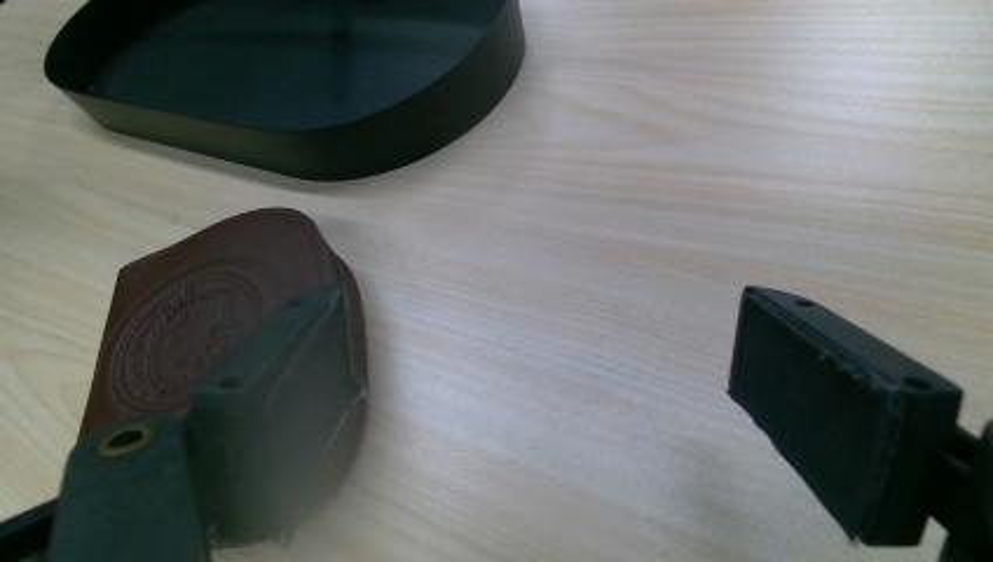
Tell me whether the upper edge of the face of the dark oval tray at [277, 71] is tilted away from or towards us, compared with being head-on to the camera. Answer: away
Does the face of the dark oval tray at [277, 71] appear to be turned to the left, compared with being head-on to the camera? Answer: yes
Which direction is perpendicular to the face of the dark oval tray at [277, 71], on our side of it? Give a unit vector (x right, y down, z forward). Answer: x=-0.24, y=-0.52, z=-0.82
